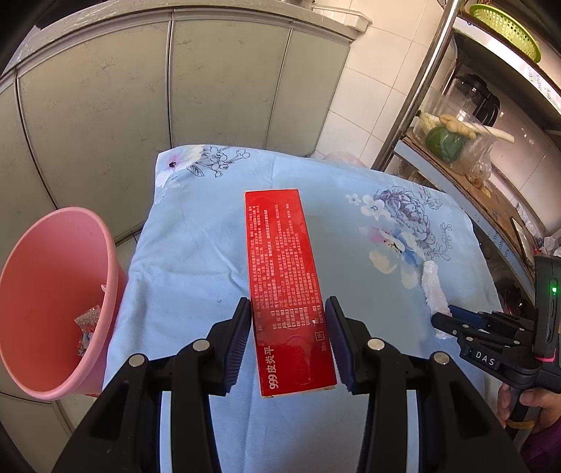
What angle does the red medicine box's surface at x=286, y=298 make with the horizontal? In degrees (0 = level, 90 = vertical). 11 degrees
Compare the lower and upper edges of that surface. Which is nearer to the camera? lower
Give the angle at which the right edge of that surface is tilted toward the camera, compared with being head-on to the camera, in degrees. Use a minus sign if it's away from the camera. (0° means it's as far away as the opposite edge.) -4
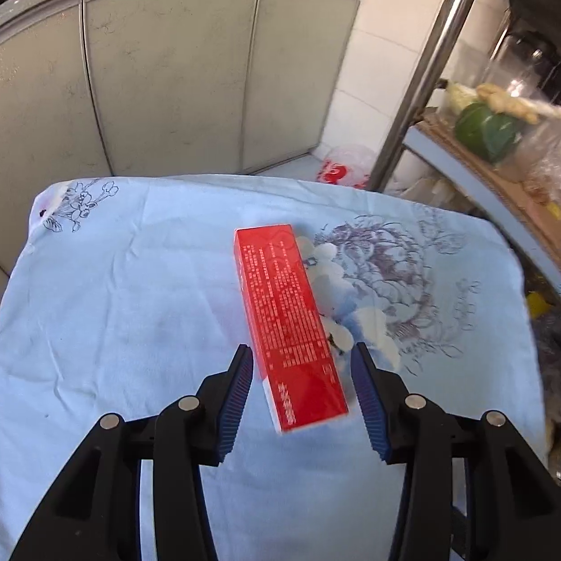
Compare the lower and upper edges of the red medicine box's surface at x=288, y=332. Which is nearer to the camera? lower
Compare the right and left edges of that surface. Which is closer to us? left
